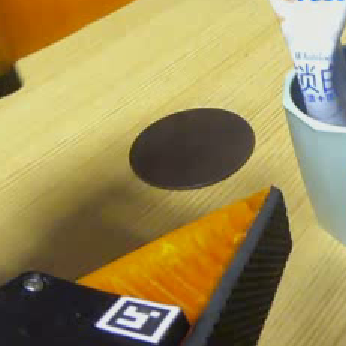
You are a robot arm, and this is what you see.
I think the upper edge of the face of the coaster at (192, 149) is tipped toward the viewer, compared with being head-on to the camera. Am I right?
no

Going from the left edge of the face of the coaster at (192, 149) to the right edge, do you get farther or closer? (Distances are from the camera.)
closer

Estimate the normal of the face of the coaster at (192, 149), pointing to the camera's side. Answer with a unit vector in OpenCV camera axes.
(-0.34, -0.65, -0.68)

